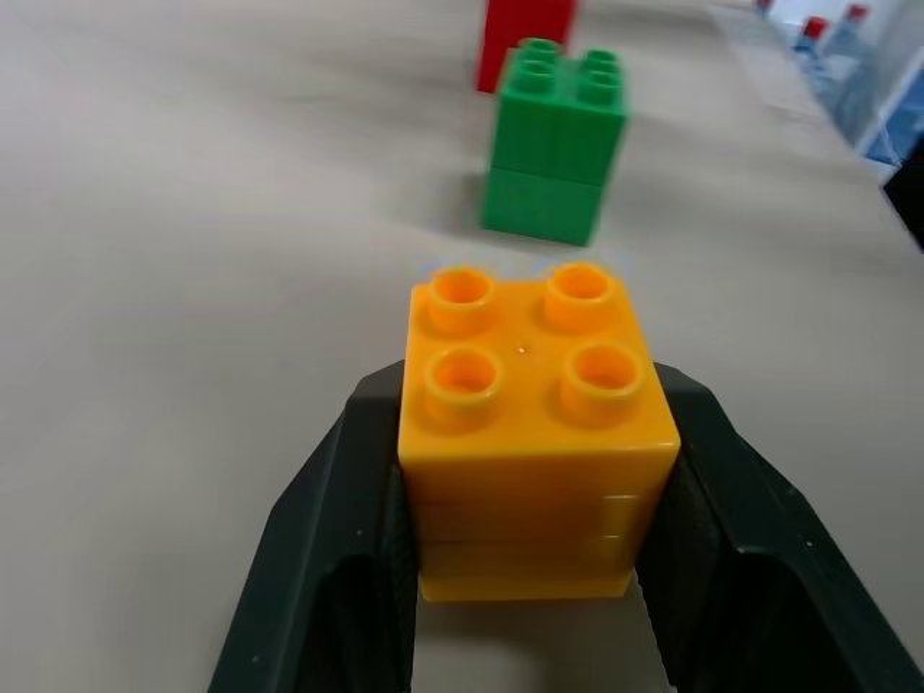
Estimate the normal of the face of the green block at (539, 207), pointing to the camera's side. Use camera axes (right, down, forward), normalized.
x=-0.15, y=0.69, z=-0.70

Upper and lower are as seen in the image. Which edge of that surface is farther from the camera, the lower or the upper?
Lower

